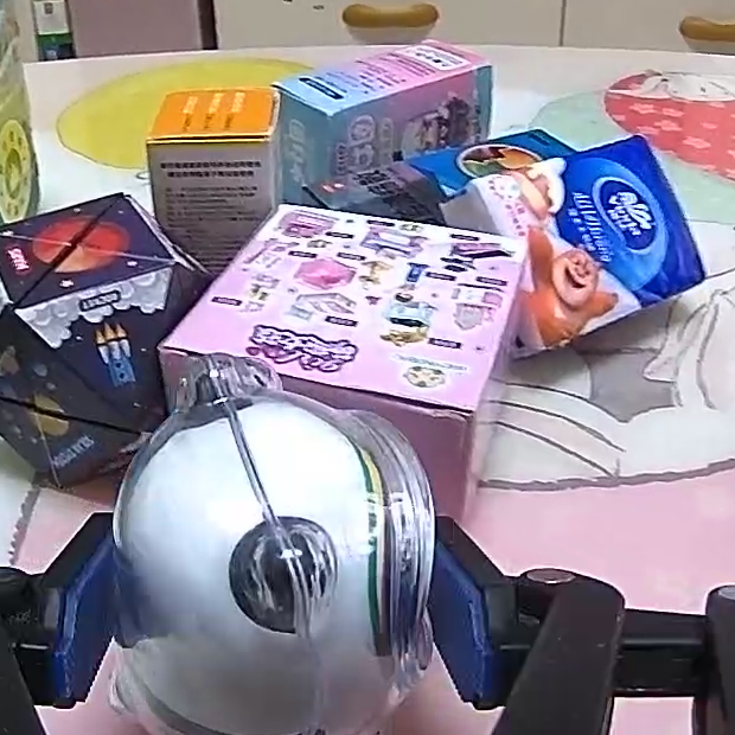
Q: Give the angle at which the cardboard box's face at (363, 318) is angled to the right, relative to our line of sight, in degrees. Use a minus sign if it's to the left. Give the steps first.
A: Normal (right, down, forward): x=0.02, y=-0.74, z=-0.67
Result: 1
